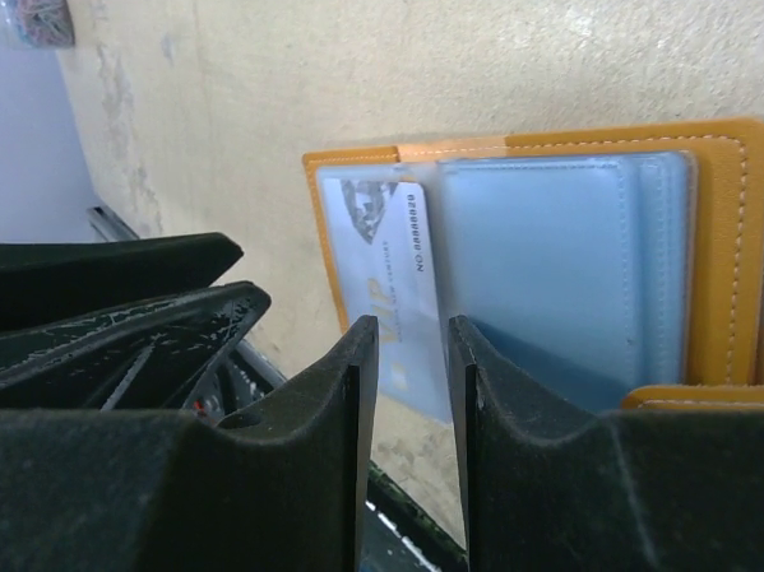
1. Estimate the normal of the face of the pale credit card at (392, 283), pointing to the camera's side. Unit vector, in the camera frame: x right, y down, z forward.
[-0.76, 0.35, -0.54]
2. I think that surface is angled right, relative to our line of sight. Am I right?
Nope
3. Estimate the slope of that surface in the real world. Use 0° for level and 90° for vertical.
3 degrees
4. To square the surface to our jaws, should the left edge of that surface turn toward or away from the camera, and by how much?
Turn it 46 degrees toward the camera
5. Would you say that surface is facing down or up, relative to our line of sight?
Down
